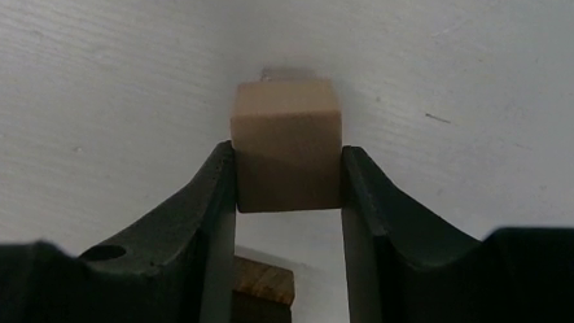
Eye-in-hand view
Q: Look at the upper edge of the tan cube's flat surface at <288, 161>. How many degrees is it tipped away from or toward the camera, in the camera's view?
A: Toward by 26°.
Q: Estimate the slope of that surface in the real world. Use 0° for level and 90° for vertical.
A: 1°.
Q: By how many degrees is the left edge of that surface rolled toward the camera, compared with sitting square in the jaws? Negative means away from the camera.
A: 1
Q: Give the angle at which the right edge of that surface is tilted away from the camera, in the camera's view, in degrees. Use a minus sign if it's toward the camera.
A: 0
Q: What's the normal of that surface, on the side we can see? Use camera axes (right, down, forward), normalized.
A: [0.00, 0.44, -0.90]
